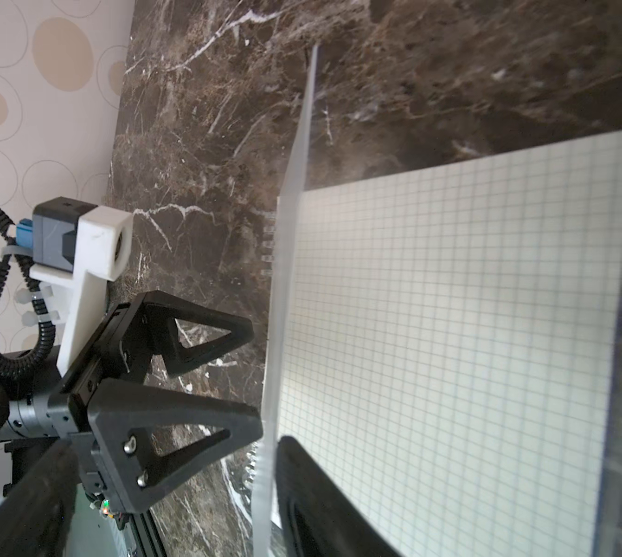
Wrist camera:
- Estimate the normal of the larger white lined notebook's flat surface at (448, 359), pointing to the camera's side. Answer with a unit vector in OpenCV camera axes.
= (-0.60, -0.06, -0.80)
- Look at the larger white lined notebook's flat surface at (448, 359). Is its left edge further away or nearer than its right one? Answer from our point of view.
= Further away.
